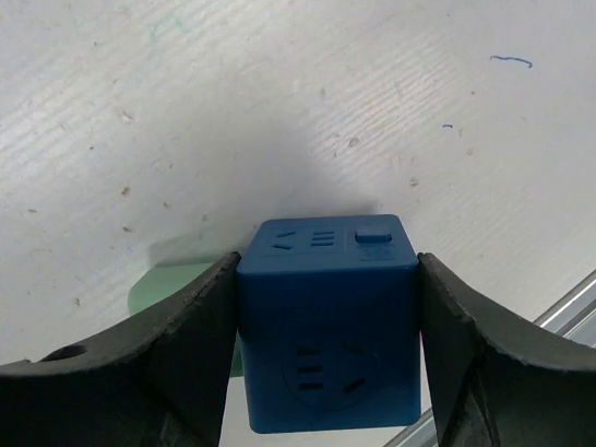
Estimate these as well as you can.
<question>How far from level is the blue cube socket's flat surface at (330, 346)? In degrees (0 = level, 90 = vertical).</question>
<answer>14°</answer>
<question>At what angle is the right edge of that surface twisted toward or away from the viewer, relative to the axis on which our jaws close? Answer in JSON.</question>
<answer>{"direction": "away", "degrees": 1}</answer>
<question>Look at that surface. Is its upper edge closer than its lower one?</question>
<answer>yes</answer>
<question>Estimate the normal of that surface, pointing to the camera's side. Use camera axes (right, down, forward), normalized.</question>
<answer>(-0.09, 0.26, -0.96)</answer>
